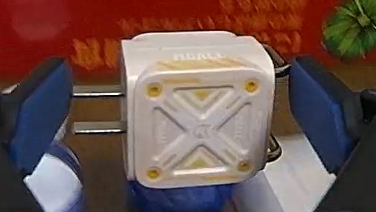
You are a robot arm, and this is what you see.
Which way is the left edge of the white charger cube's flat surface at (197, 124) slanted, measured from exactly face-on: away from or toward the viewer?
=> toward the viewer
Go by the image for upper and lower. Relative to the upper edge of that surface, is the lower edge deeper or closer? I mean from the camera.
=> deeper
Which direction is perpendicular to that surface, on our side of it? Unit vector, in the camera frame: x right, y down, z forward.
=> (0.15, 0.43, -0.89)
